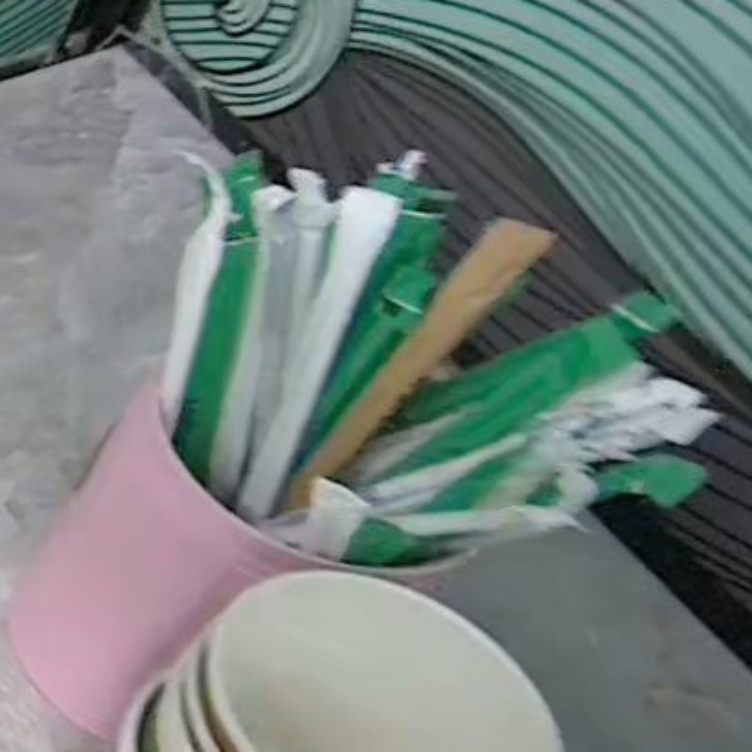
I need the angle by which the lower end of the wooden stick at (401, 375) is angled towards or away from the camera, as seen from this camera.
Away from the camera by 19°
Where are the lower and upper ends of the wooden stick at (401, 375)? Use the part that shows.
(282, 511) and (533, 224)
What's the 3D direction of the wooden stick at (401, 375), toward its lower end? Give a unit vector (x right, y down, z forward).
x=-0.54, y=0.78, z=0.33
